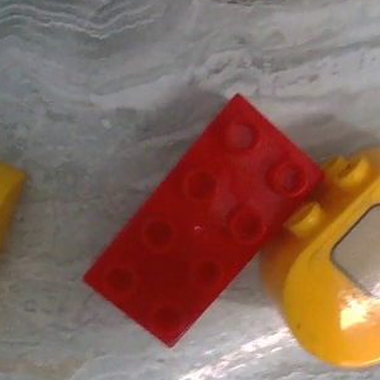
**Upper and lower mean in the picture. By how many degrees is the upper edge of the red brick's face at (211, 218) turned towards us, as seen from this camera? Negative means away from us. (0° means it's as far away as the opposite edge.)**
5

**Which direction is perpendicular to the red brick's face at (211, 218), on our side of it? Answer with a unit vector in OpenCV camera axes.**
x=0.02, y=0.03, z=-1.00

